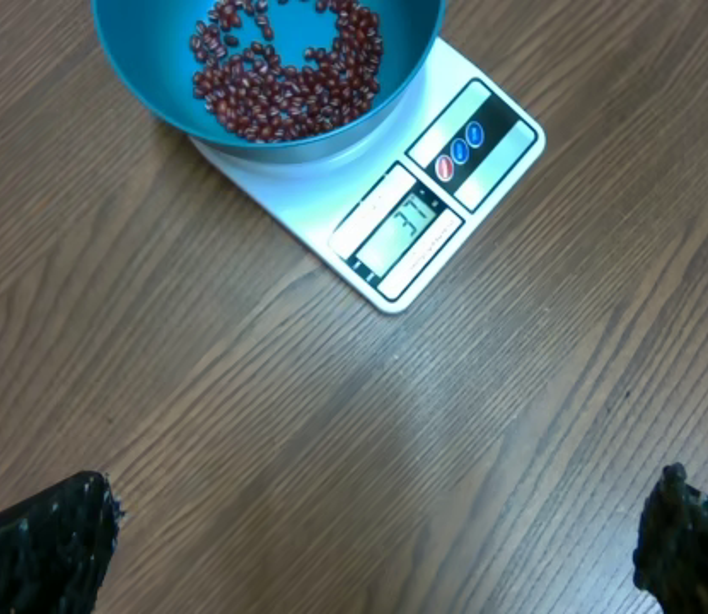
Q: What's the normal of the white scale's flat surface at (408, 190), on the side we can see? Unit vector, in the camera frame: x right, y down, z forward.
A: (0.05, -0.06, -1.00)
